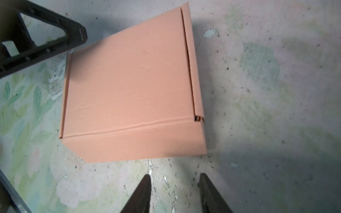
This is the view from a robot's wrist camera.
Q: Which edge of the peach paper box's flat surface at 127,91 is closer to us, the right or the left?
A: Right.
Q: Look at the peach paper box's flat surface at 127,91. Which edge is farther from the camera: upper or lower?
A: Upper.
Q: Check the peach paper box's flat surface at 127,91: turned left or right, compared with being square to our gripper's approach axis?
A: Left.
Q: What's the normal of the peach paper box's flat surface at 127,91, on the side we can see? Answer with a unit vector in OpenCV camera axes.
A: x=-0.32, y=-0.22, z=-0.92
